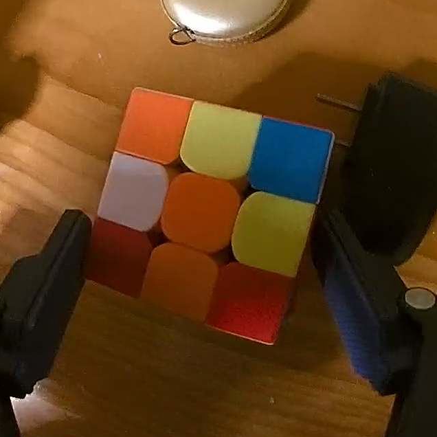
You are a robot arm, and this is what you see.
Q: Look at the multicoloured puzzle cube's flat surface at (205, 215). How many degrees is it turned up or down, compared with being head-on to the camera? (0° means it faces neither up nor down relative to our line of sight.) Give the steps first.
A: Normal (right, down, forward): (-0.18, 0.05, -0.98)
Result: 2 degrees down
